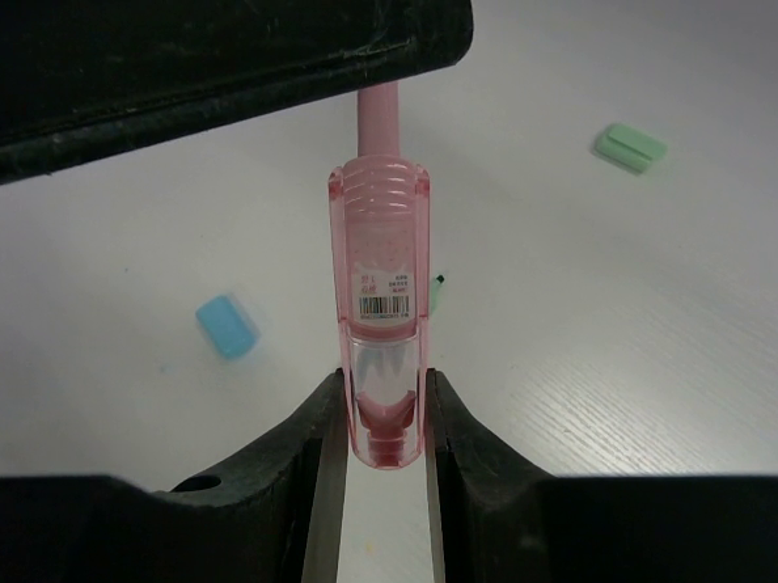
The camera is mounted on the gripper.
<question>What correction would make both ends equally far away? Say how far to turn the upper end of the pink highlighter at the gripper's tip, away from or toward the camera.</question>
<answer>Turn it 4 degrees away from the camera</answer>
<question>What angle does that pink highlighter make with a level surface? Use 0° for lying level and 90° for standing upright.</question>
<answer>27 degrees</answer>
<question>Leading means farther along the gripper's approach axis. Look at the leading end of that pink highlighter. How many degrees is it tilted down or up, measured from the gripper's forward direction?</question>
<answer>48 degrees up</answer>
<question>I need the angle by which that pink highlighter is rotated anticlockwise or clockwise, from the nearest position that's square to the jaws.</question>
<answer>2 degrees anticlockwise</answer>
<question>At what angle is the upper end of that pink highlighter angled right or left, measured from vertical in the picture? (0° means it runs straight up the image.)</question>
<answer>3 degrees left</answer>
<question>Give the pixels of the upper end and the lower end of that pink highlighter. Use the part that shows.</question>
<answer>[374, 83] and [391, 467]</answer>
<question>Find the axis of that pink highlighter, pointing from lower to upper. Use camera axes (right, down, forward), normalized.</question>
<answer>[-0.04, -1.00, -0.08]</answer>
